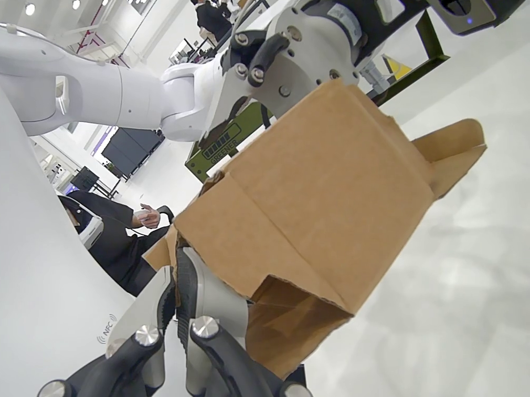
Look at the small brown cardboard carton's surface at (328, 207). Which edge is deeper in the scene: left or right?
right
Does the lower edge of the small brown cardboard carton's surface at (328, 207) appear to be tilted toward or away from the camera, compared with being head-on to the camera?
toward
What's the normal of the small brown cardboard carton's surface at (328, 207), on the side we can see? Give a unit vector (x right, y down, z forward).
(0.47, -0.38, -0.80)
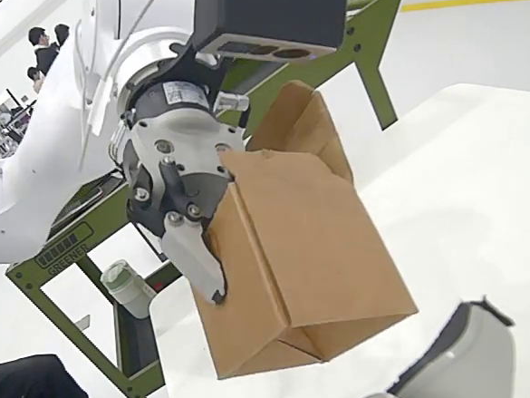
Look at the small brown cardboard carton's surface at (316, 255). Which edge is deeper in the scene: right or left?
right
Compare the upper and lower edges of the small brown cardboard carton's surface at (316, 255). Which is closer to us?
lower
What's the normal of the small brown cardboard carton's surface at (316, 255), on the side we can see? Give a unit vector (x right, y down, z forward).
(0.40, -0.63, -0.67)
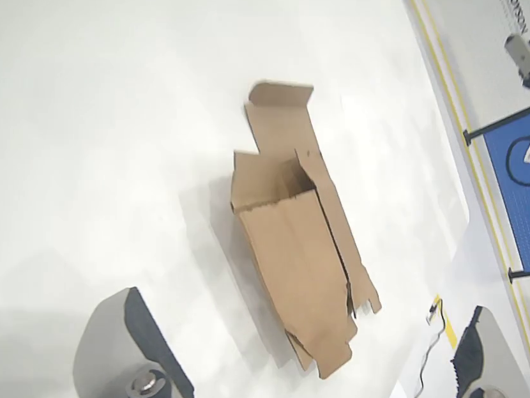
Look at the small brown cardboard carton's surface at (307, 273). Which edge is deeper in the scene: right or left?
right
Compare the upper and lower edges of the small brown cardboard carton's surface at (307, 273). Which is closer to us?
lower
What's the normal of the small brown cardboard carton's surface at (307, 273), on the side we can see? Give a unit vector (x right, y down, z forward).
(0.61, -0.29, -0.74)
